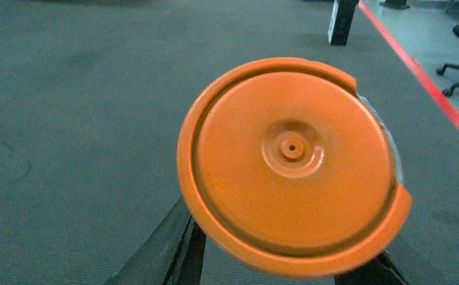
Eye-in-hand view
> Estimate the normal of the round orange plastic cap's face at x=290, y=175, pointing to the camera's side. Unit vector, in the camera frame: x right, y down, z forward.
[-0.03, -0.05, -1.00]
